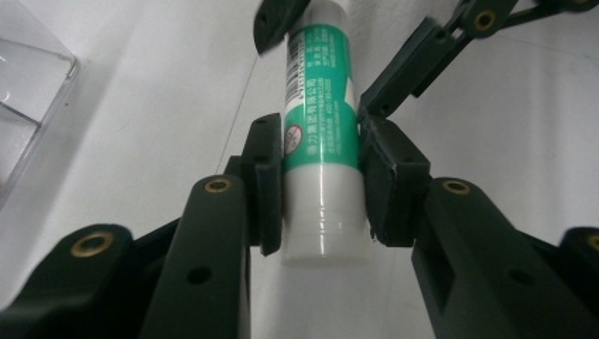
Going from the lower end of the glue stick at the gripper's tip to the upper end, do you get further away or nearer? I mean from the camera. further away
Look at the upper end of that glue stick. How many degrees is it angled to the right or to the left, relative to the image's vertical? to the left by 1 deg
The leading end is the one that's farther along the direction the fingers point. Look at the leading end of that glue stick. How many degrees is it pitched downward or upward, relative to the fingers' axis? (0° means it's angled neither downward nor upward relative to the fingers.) upward by 50 deg
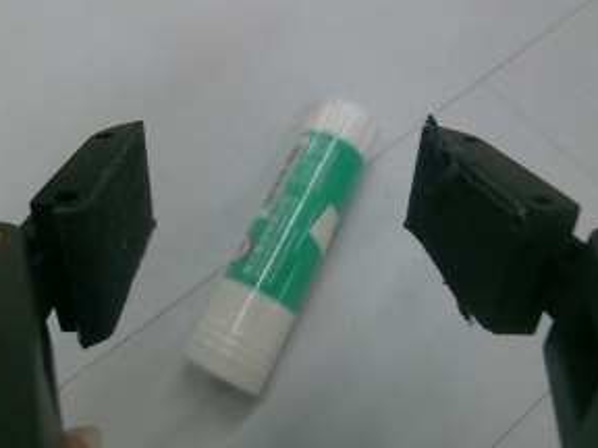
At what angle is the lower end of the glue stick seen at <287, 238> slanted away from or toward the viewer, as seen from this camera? toward the viewer by 18 deg
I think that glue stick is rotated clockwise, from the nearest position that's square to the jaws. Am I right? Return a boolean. true
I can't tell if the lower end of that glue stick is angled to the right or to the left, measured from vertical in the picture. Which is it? to the left
